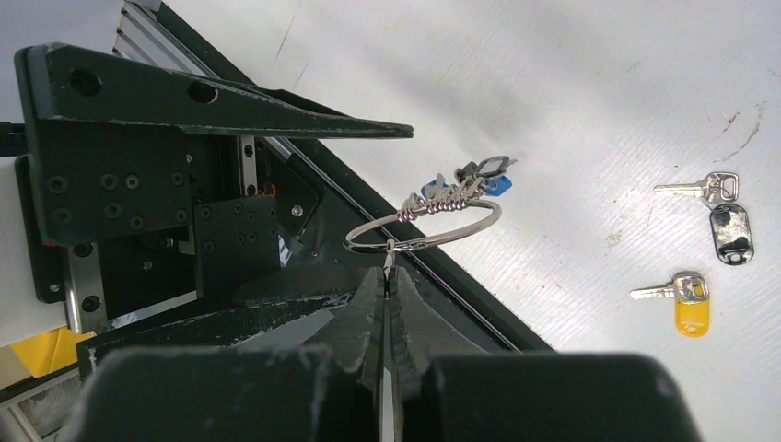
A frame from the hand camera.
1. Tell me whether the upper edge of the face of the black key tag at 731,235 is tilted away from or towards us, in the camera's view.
towards
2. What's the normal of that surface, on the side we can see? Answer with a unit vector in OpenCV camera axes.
[-0.45, 0.20, -0.87]
